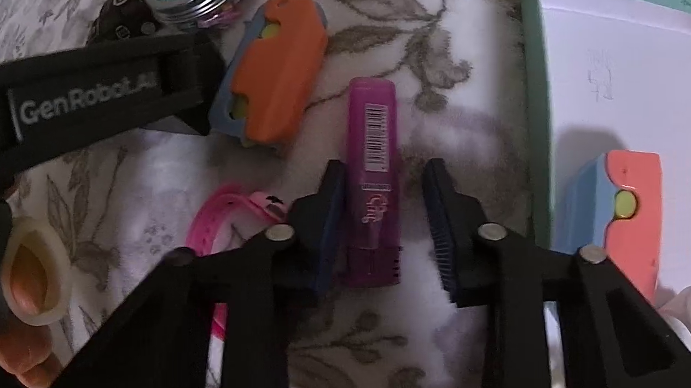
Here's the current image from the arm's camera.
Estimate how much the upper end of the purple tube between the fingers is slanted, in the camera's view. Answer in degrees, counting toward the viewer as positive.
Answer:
-9
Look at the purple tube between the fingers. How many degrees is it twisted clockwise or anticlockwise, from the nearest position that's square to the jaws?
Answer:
1 deg anticlockwise
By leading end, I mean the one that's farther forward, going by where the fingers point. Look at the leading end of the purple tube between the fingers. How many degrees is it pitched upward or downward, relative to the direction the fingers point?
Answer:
49 deg upward
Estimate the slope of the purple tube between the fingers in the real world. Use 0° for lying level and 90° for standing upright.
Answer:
2 deg
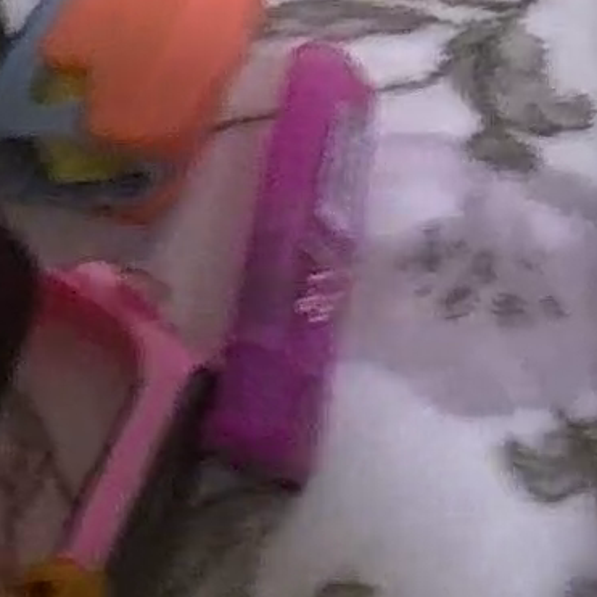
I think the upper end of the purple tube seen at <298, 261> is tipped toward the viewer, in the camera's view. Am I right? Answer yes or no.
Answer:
no
